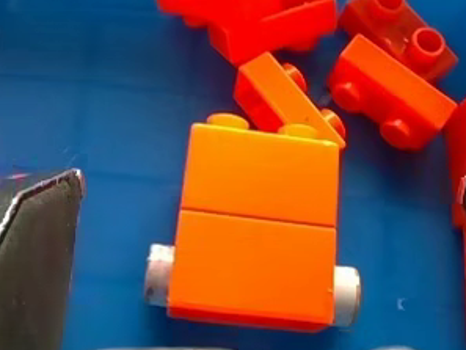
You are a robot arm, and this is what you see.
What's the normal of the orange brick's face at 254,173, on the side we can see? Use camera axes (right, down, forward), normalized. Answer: x=0.10, y=-0.27, z=-0.96
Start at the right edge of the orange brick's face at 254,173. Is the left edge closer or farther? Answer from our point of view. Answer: Closer
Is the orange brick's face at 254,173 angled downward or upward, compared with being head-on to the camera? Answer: Upward
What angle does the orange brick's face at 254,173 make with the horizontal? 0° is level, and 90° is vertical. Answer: 5°
